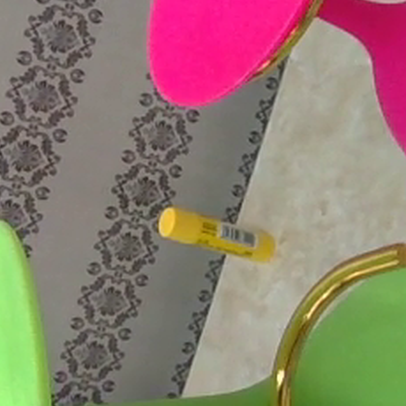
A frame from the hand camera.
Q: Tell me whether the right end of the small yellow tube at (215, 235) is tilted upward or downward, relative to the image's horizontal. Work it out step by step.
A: Ends: right (274, 250); left (158, 219)
Result: Down.
